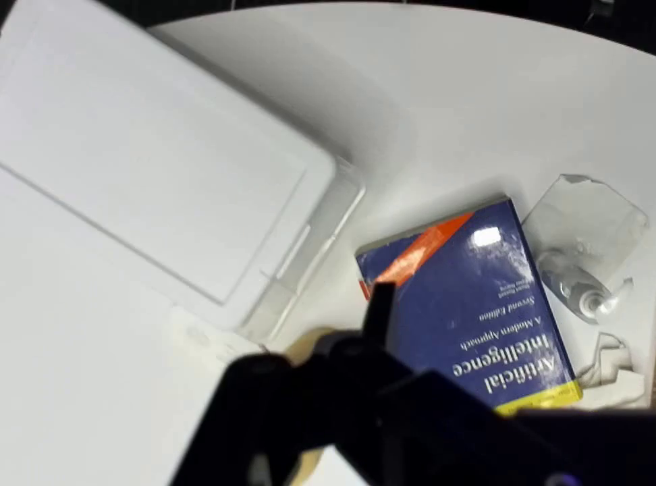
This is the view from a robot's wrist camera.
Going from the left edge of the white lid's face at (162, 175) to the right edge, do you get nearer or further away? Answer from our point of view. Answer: nearer
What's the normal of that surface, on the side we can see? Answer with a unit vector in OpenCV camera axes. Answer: [-0.23, 0.09, -0.97]
